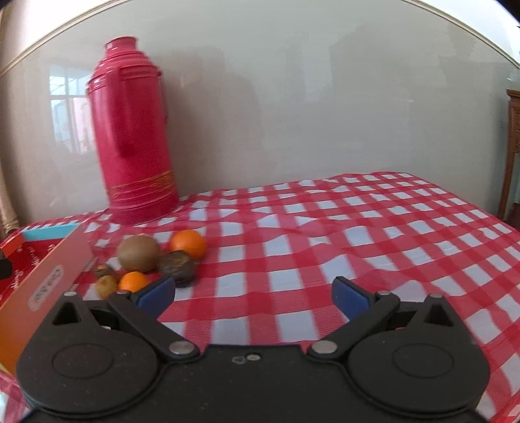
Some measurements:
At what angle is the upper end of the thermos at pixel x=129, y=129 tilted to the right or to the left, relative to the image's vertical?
9° left

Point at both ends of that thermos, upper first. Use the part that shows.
x=120, y=36 and x=149, y=221

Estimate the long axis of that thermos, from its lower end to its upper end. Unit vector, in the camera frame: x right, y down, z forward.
[-0.06, -0.90, -0.42]

